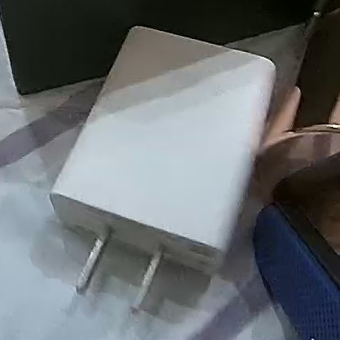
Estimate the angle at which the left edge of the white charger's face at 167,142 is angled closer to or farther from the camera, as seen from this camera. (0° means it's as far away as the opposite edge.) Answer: Closer to the camera by 3°
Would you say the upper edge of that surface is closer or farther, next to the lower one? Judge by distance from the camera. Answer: Farther
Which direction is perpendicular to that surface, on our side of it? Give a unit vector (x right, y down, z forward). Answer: x=0.06, y=-0.42, z=-0.90
